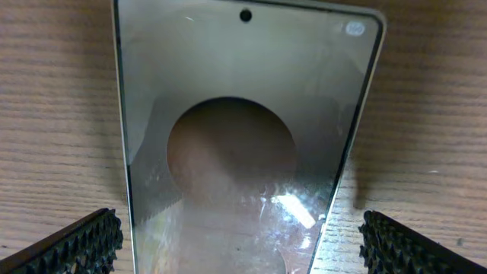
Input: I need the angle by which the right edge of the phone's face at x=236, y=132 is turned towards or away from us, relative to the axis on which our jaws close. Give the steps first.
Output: Normal (right, down, forward): (-0.05, 0.39, -0.92)
Line between the fingertips: (1.00, 0.01, -0.01)
Result: 2° towards us
